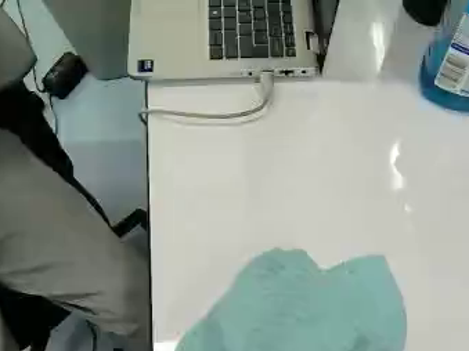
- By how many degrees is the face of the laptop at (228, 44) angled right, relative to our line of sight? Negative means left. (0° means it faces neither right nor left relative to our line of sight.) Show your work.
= Normal (right, down, forward): (-0.09, -0.58, -0.81)
Result: -7
